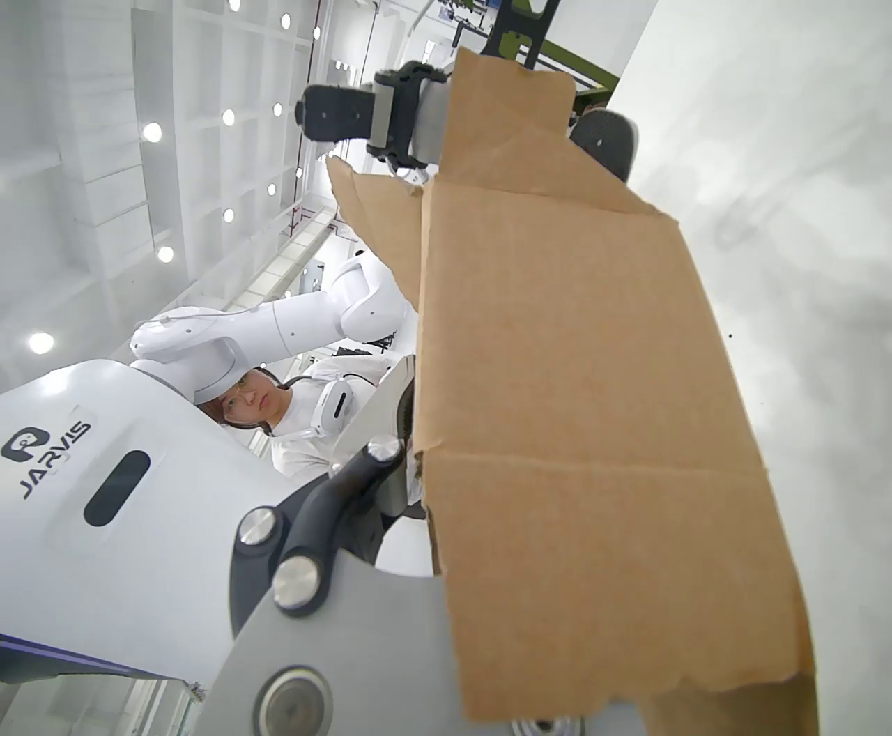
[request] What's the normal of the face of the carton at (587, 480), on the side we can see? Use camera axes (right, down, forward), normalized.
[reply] x=0.05, y=-0.40, z=-0.92
